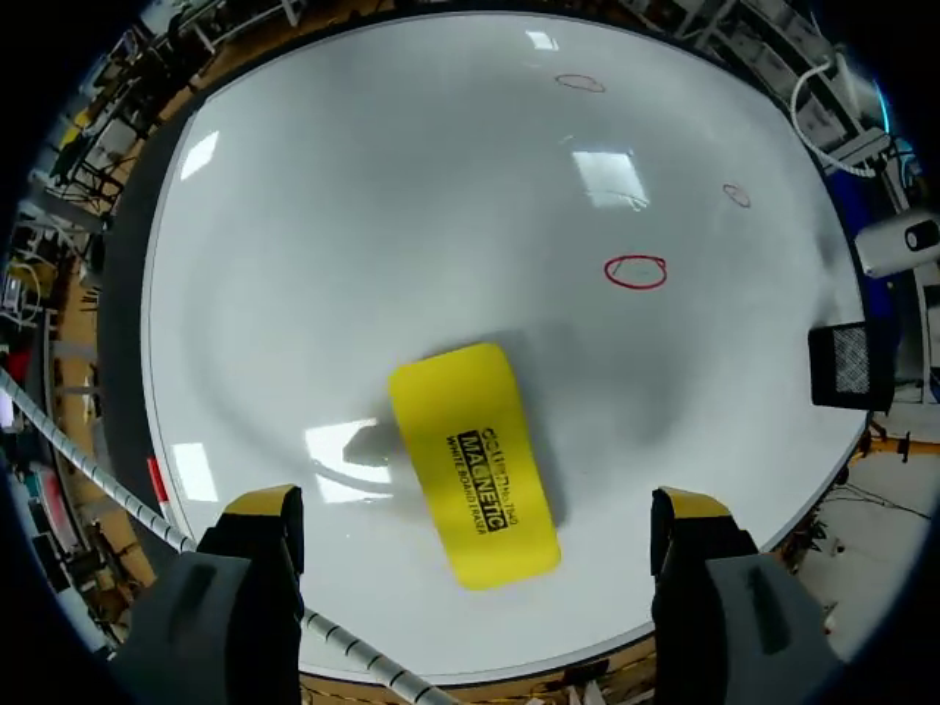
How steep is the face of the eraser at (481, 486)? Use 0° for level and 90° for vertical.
1 degree

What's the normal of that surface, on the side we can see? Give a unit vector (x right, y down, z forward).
x=0.02, y=-0.09, z=-1.00

